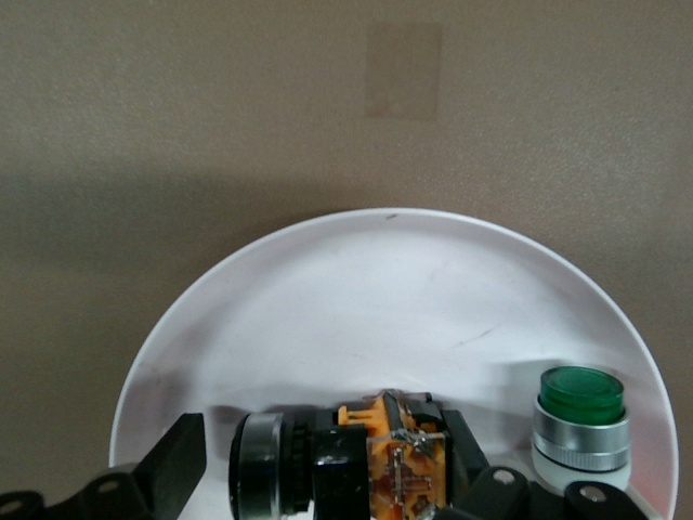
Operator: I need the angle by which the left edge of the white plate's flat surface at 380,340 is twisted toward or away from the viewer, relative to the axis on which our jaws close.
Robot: 0°.
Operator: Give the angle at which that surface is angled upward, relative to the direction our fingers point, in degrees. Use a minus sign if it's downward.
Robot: -6
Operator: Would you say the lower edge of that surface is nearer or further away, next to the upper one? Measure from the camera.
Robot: Further away.
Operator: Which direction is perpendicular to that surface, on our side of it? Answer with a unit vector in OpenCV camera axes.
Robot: (-0.01, 0.18, -0.98)
